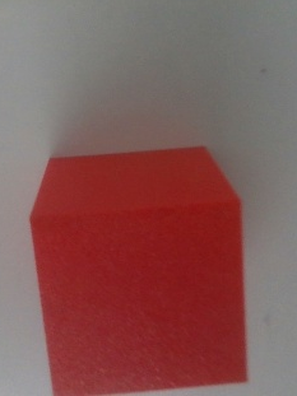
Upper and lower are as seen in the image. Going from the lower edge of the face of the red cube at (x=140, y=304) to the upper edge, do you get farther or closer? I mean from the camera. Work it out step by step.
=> Normal (right, down, forward): (0.05, 0.27, -0.96)
Result: closer
